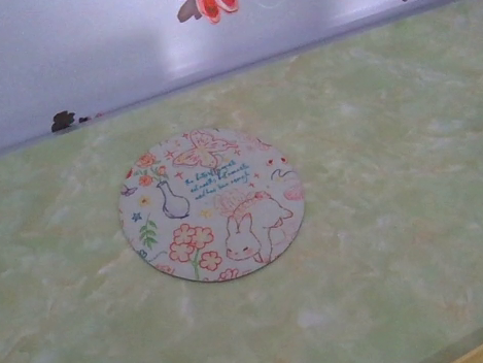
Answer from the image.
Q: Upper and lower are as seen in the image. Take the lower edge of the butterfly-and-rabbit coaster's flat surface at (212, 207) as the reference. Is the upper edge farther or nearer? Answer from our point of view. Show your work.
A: Normal (right, down, forward): (-0.06, -0.65, -0.75)
Result: Farther.
